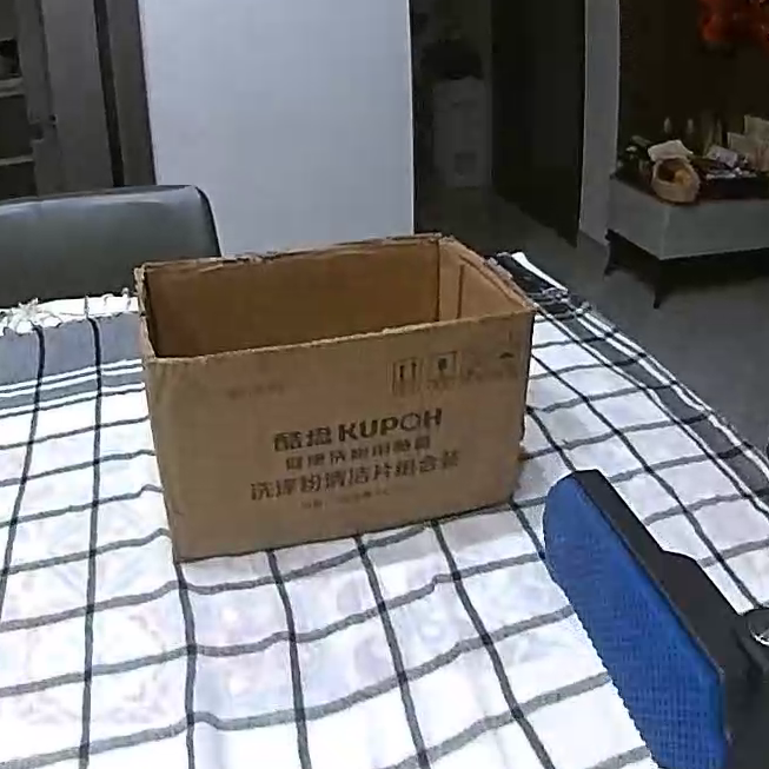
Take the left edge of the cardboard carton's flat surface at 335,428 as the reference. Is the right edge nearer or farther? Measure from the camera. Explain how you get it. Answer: Normal (right, down, forward): (0.31, 0.50, -0.81)
Result: farther
